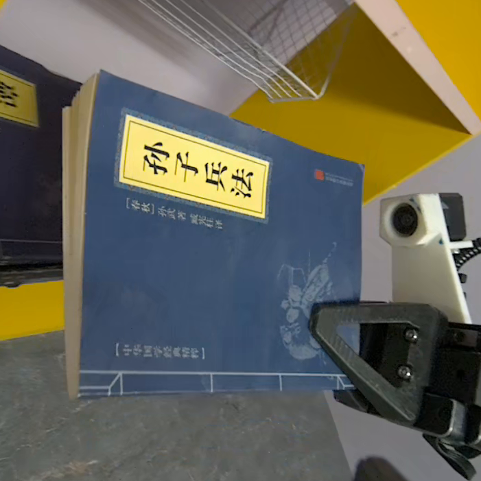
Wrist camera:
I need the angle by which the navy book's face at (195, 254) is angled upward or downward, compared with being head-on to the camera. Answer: 4 degrees up
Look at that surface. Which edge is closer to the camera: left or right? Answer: Left
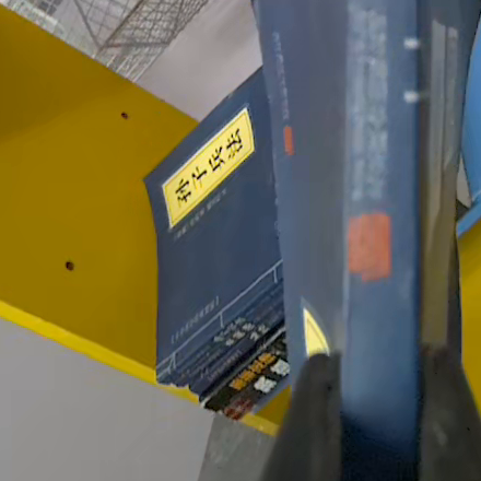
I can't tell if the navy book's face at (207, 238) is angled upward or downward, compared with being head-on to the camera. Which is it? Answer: Up
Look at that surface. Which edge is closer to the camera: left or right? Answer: Right
